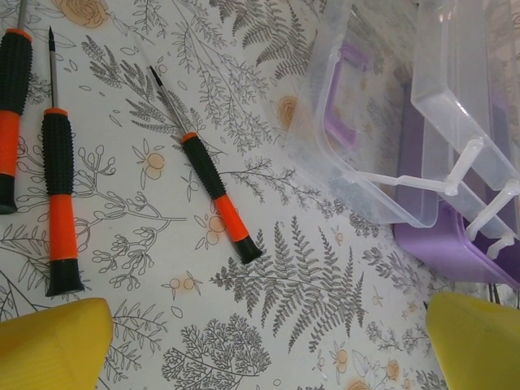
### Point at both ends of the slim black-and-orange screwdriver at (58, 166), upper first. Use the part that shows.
(51, 28) and (65, 293)

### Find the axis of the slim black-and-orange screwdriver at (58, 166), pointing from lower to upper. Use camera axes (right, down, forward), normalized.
(-0.18, -0.96, 0.20)

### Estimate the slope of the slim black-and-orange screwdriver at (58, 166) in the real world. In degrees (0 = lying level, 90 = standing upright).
4°

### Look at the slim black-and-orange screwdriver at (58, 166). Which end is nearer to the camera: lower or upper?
lower

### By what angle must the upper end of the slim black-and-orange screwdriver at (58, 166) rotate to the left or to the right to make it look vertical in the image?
turn it 3° right

